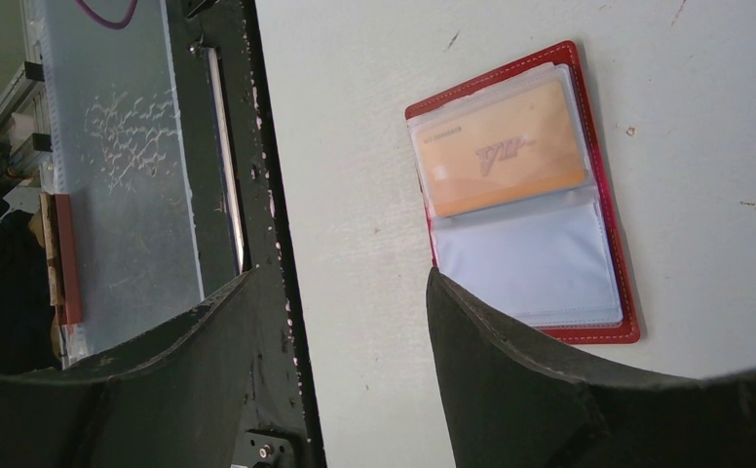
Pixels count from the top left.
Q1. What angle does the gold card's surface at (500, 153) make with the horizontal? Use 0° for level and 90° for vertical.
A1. 5 degrees

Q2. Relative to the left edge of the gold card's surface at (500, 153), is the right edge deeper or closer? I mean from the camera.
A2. closer

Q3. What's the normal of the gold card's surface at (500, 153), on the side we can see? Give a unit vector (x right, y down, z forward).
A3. x=-0.55, y=0.13, z=-0.82

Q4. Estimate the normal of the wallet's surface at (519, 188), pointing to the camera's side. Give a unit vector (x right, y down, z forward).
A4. x=-0.56, y=0.12, z=-0.82

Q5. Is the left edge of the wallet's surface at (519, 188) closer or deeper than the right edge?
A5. deeper

